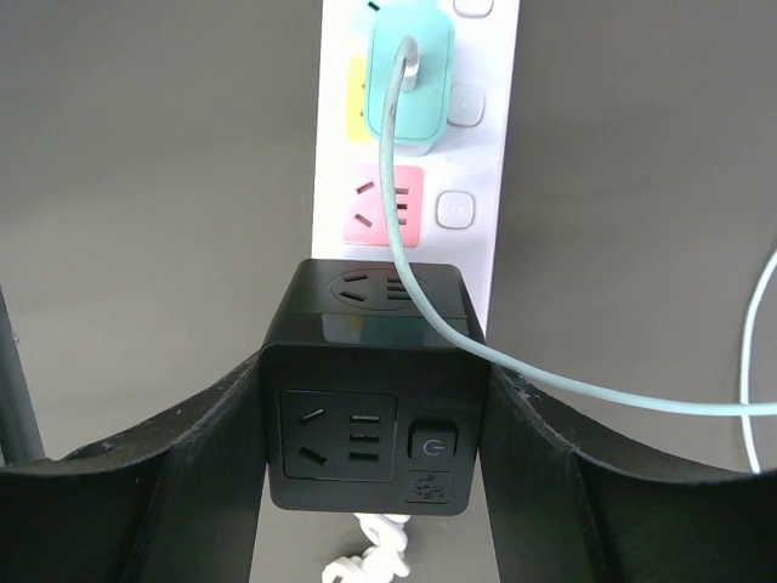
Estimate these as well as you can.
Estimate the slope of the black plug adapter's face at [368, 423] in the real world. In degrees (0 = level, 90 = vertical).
11°
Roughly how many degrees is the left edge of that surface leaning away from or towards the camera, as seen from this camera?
away from the camera by 2°
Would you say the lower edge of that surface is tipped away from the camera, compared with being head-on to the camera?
yep
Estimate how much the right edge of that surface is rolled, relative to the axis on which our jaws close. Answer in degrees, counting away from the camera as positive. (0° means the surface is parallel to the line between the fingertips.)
0
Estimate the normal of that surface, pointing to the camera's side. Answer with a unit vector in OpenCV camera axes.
x=0.01, y=0.36, z=-0.93
